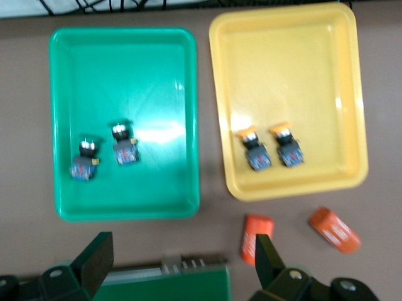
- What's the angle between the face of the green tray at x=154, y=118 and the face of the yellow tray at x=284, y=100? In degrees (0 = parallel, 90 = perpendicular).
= 1 deg
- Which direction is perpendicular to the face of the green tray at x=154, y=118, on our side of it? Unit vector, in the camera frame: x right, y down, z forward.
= (0.04, 0.02, -1.00)
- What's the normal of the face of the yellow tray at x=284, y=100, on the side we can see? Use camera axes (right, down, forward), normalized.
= (0.04, 0.03, -1.00)
